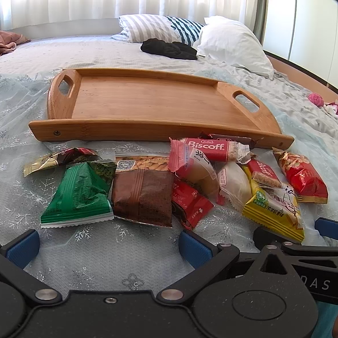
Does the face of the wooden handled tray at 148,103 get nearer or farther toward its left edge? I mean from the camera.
Nearer
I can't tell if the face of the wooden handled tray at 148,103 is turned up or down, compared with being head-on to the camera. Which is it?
Up
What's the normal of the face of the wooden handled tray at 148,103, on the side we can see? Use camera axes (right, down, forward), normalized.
(0.21, -0.76, -0.61)
